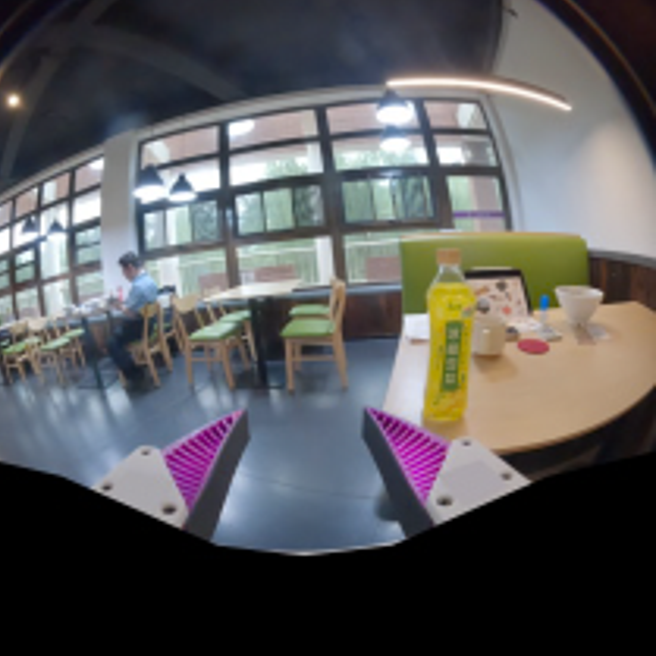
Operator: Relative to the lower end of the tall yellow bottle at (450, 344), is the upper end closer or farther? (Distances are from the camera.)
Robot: Closer.
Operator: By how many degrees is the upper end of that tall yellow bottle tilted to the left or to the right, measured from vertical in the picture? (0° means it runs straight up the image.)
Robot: Right by 3 degrees.
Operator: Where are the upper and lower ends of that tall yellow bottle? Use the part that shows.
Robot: (450, 264) and (441, 423)
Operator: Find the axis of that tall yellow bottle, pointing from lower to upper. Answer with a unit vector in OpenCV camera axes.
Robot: x=-0.07, y=-0.97, z=-0.24
